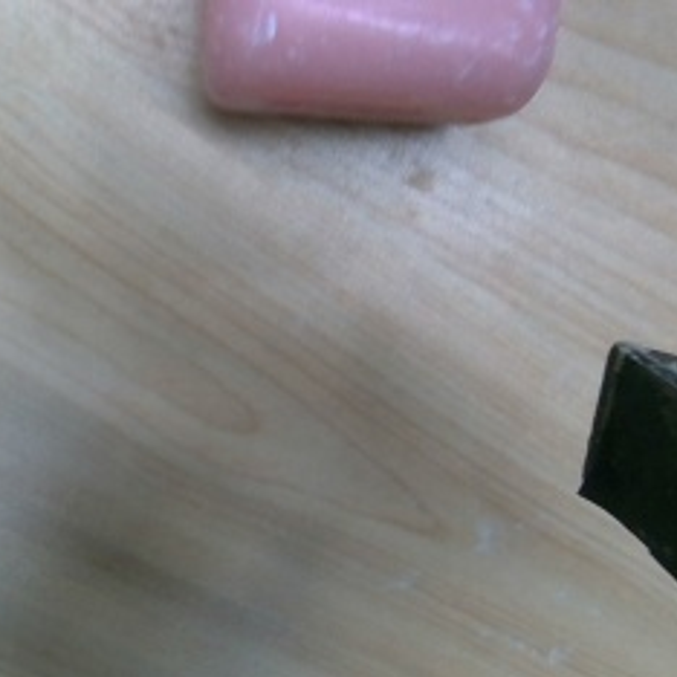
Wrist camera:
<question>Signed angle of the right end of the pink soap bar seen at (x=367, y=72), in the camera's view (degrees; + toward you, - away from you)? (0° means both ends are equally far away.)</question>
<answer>-13</answer>
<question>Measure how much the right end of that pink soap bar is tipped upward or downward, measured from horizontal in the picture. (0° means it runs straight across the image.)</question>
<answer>Down by 1°.</answer>
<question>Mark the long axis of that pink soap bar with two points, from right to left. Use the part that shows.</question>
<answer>(x=550, y=76) and (x=198, y=70)</answer>
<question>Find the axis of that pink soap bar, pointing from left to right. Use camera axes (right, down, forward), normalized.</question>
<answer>(0.98, 0.00, 0.19)</answer>
